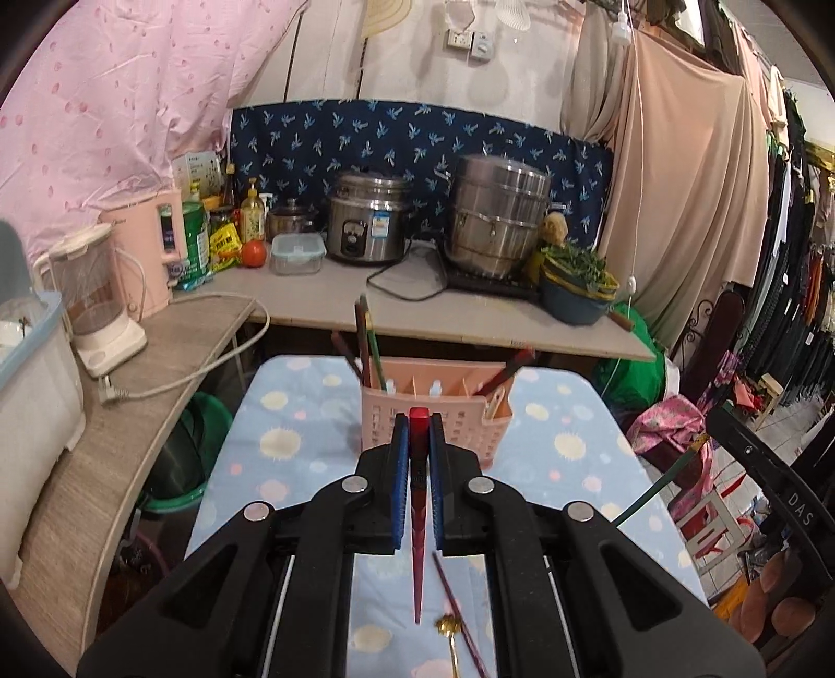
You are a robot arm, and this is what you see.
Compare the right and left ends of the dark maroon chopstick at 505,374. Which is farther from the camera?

The left end.

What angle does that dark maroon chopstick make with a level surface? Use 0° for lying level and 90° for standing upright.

63°.

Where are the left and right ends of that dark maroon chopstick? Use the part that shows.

476,398 and 533,349

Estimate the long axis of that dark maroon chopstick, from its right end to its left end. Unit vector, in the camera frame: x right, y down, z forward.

x=-0.54, y=0.63, z=0.56

